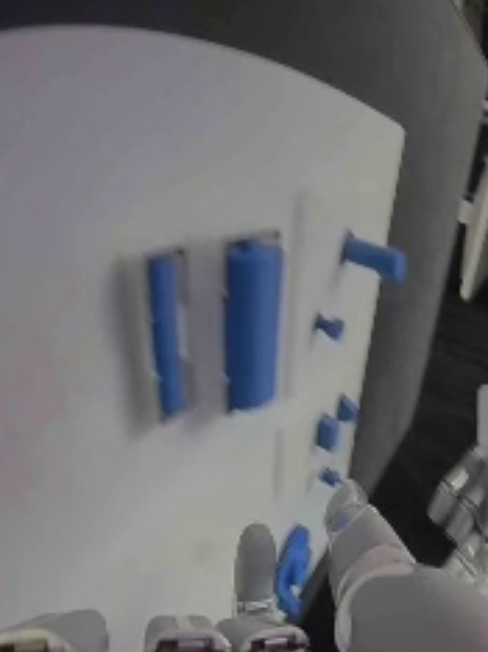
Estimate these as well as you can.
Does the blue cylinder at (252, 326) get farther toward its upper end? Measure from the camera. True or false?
false

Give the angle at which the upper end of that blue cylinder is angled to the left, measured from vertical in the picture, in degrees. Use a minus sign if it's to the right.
1

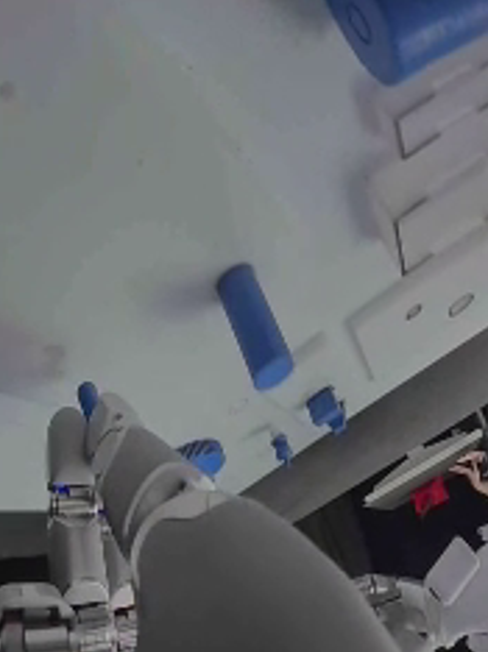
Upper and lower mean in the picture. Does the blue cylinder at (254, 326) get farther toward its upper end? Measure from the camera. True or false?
true

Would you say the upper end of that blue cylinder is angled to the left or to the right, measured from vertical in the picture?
left

